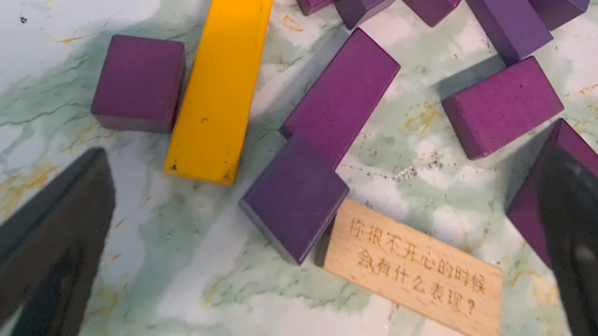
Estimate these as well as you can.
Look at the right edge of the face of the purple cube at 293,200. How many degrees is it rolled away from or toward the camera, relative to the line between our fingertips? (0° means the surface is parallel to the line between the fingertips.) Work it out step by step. Normal (right, down, forward): x=0.16, y=-0.11, z=-0.98
Line between the fingertips: x=1.00, y=0.01, z=-0.04
Result: 11 degrees away
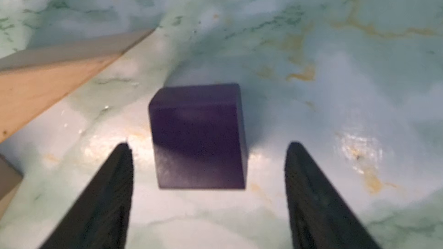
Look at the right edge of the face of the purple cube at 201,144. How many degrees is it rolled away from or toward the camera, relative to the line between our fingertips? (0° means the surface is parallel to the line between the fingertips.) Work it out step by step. Normal (right, down, forward): x=-0.09, y=0.47, z=-0.88
Line between the fingertips: x=1.00, y=0.00, z=0.06
Result: 8 degrees toward
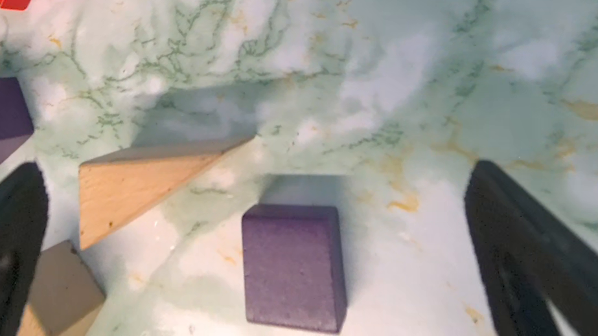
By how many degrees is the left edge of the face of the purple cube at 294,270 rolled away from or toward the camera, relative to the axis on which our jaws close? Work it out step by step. Normal (right, down, forward): x=-0.26, y=0.21, z=-0.94
Line between the fingertips: x=0.99, y=-0.02, z=0.11
Result: 22 degrees away
